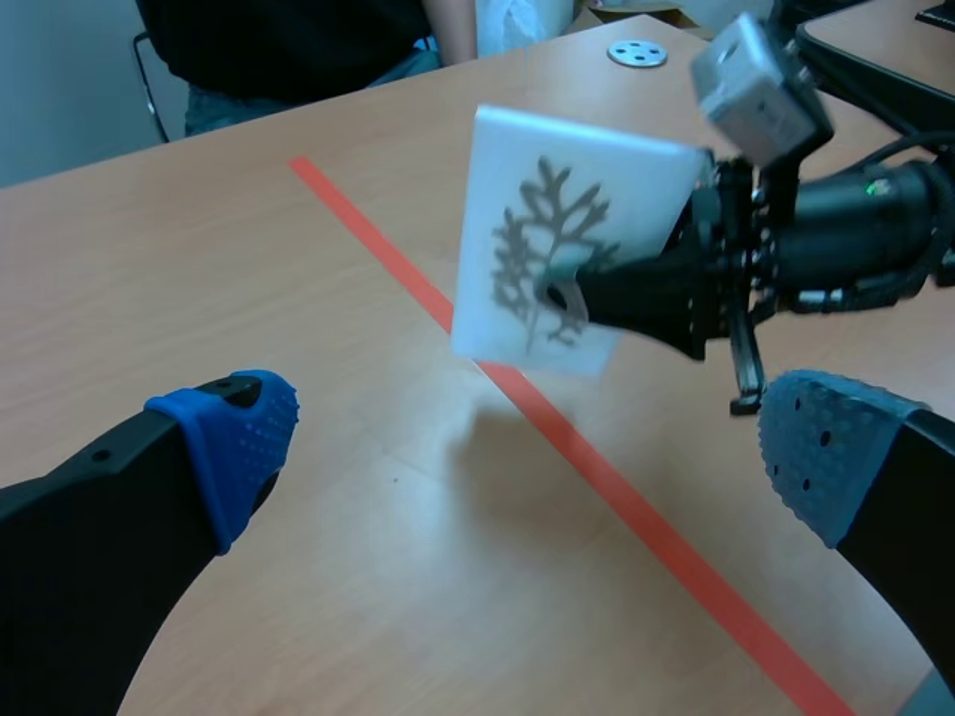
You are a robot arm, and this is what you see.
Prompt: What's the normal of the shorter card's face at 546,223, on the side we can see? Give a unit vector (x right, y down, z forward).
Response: x=-0.17, y=0.71, z=-0.68

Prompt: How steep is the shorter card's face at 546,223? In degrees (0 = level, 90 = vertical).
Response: 87 deg.

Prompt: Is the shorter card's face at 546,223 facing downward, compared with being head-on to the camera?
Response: Yes.

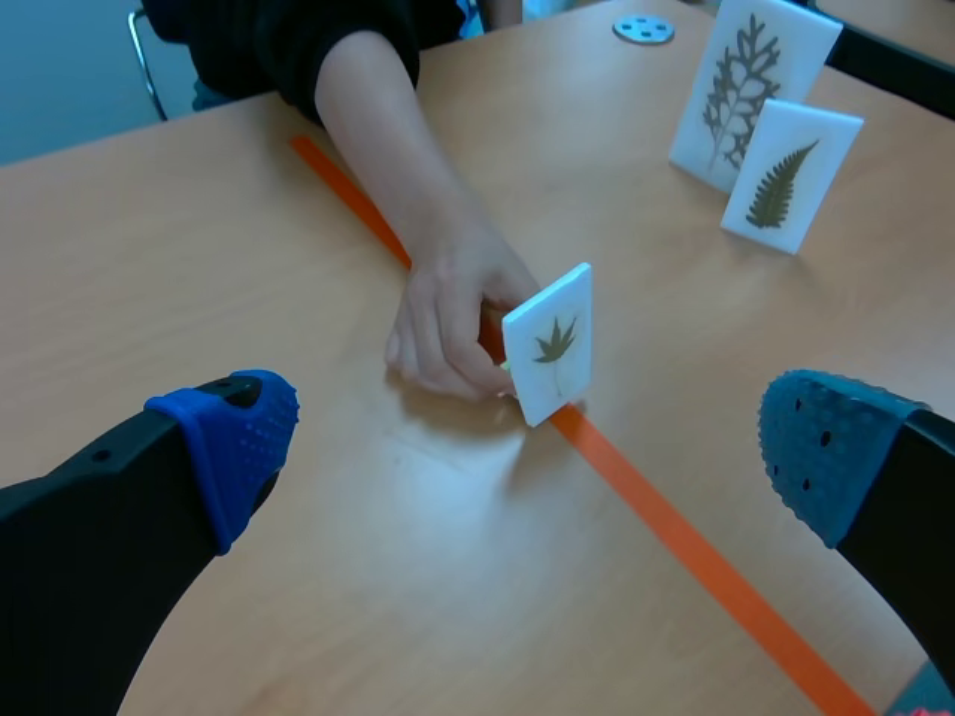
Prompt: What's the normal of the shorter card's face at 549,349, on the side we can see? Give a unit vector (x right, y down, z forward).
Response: x=0.60, y=0.52, z=-0.61

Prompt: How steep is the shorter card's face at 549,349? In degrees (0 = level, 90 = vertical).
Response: 81 deg.

